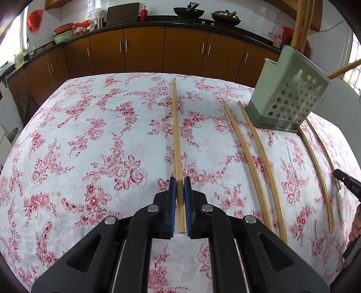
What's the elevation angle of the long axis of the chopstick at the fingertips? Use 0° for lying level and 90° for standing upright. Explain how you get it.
Ends: upper 173,78; lower 182,233
Axis, lower to upper (right, down, forward): [-0.06, -0.78, 0.62]
Up: [0.11, -0.62, -0.78]
Result: 0 deg.
